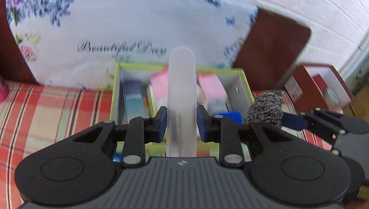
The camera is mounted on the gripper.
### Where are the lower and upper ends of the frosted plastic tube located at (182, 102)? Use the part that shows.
(182, 157) and (182, 46)

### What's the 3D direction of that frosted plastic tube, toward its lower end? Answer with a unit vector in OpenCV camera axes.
[0.01, 0.98, -0.20]

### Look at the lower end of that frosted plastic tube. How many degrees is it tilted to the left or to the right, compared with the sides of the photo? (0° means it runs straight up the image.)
0°

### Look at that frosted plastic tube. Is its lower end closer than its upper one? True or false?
true

